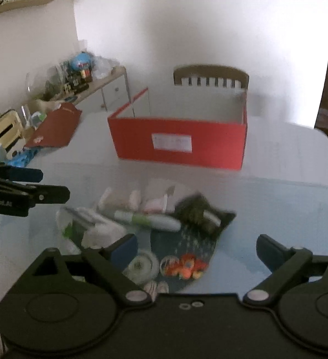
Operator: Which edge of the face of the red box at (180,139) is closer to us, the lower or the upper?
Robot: Upper
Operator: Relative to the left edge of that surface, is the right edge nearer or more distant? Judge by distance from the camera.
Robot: Nearer
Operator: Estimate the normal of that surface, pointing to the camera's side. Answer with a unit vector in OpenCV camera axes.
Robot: [-0.31, 0.70, -0.64]
